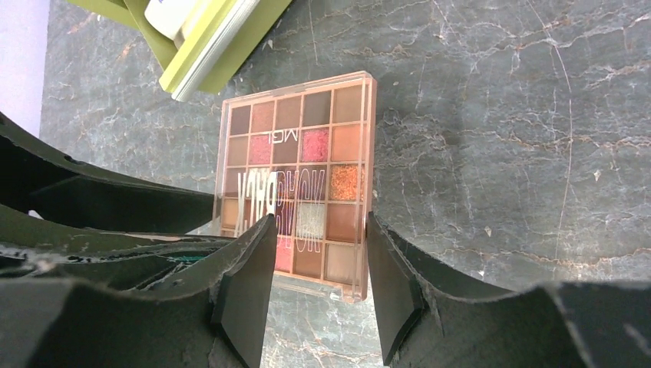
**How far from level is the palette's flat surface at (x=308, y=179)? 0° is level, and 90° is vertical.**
4 degrees

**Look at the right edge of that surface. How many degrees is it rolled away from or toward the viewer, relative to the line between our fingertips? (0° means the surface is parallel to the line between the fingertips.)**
toward by 34 degrees

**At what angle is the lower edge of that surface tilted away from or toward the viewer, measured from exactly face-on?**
toward by 7 degrees

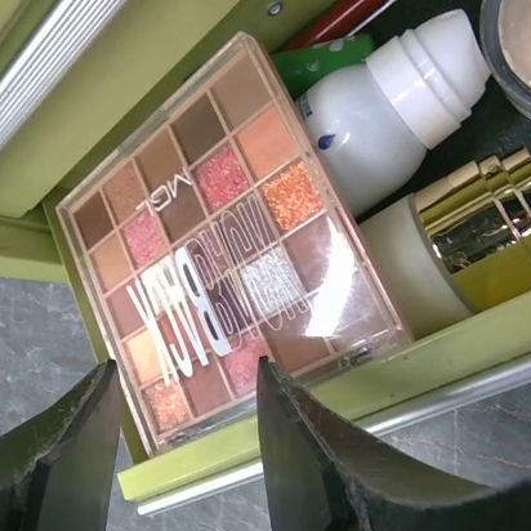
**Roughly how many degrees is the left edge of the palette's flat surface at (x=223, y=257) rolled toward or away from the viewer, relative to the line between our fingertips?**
away by 36 degrees

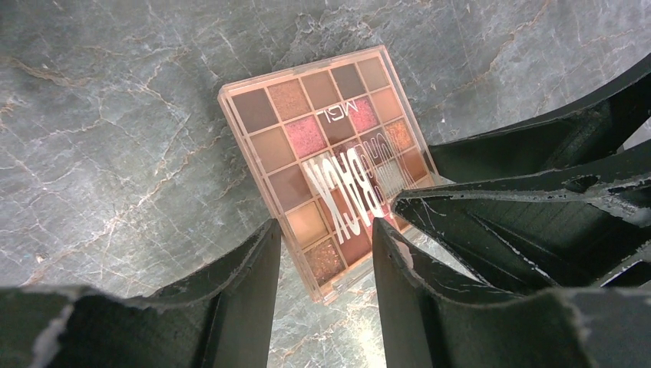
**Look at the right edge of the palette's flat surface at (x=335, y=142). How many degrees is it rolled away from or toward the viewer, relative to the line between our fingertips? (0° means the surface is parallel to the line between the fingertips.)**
away by 29 degrees

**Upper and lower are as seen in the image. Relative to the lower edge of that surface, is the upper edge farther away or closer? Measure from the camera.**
farther away

